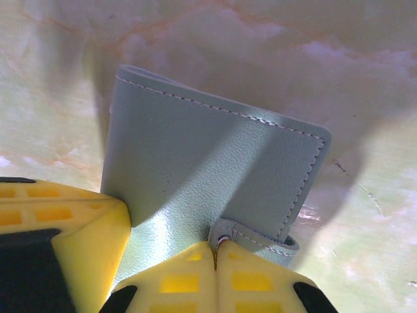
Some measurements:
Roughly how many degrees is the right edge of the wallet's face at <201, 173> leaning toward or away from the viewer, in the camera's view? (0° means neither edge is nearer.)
11° toward.
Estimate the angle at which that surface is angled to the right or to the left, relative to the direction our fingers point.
8° left.
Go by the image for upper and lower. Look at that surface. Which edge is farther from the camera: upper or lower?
Lower.
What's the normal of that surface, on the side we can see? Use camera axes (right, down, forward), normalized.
[-0.16, 0.28, -0.95]
